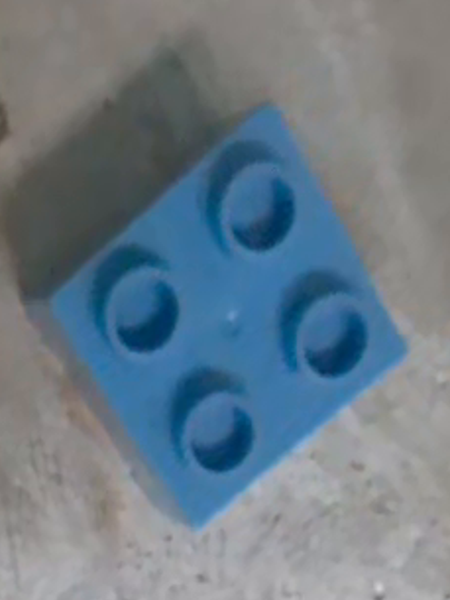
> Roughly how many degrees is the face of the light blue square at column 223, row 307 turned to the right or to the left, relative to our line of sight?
13 degrees to the right
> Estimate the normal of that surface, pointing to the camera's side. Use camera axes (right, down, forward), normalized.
(0.23, -0.01, -0.97)
